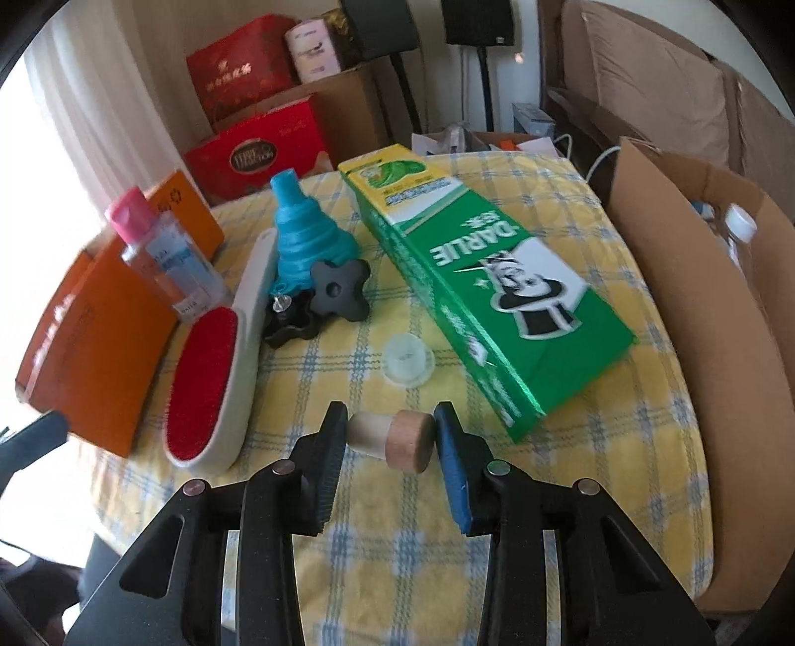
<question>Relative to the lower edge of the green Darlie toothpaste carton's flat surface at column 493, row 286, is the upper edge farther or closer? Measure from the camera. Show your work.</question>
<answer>Normal (right, down, forward): (-0.19, -0.58, -0.80)
Result: farther</answer>
